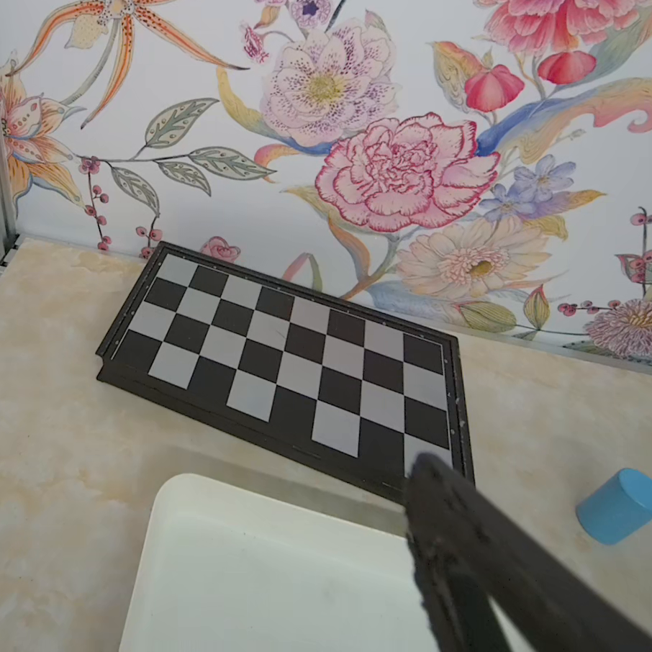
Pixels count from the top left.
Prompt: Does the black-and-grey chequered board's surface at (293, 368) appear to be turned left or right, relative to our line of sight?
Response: Right

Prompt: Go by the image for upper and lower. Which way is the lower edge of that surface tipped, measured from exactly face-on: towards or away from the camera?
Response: Towards

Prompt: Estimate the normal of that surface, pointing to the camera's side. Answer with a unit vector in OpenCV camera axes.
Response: (0.27, -0.64, -0.72)

